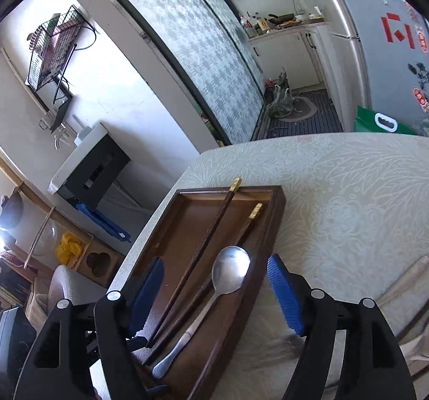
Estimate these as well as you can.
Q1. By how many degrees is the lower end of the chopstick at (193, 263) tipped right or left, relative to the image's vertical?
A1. 29° left

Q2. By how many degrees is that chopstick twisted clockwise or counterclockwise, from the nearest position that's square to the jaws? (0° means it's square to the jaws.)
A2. 32° clockwise

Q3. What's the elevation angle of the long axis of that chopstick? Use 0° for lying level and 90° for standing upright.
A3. 5°

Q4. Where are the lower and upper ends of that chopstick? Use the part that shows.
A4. (146, 346) and (240, 177)

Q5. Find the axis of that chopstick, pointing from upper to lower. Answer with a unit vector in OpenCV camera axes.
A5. (-0.47, 0.82, -0.33)

